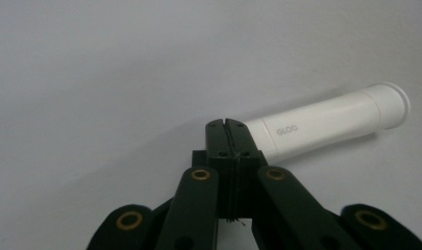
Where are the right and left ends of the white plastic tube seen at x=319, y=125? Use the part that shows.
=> x=407, y=97 and x=252, y=146
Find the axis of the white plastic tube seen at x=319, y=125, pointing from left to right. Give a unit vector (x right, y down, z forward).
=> x=0.95, y=-0.27, z=0.17
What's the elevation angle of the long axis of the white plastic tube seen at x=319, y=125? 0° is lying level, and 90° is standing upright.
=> 7°
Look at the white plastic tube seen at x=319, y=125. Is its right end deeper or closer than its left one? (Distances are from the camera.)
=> deeper
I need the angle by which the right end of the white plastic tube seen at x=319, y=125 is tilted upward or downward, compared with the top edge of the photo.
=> up by 17°
